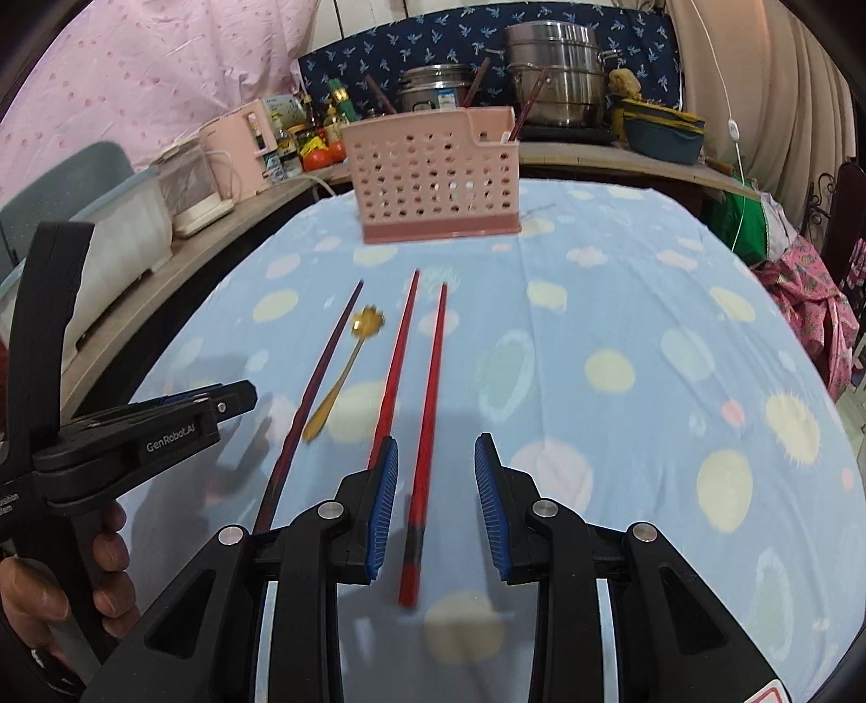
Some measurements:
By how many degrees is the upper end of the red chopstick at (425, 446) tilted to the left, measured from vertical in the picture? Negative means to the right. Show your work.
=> Ends: upper (444, 283); lower (407, 606)
Result: -7
